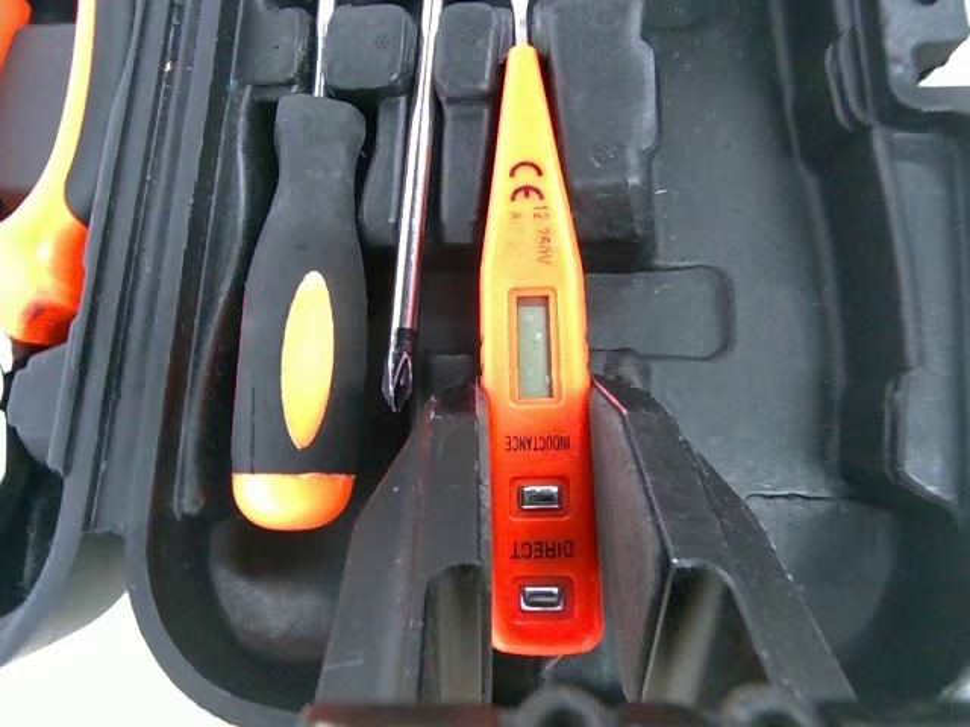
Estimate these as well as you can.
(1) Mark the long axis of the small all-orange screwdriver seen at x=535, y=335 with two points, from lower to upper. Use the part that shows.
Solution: x=548, y=655 and x=519, y=0
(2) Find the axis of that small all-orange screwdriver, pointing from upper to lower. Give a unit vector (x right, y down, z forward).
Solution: x=0.02, y=0.97, z=-0.24
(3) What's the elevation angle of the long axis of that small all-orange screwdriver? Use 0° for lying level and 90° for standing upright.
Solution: 2°
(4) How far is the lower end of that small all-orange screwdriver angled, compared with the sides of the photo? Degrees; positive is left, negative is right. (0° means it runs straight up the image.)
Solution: -3
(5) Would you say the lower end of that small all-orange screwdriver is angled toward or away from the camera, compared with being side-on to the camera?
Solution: toward
